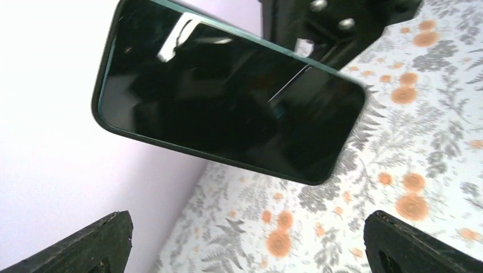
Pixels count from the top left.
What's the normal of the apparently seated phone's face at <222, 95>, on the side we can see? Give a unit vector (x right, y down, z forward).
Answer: (0.19, 0.29, -0.94)
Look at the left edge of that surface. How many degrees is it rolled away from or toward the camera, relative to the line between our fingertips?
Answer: 12° toward the camera
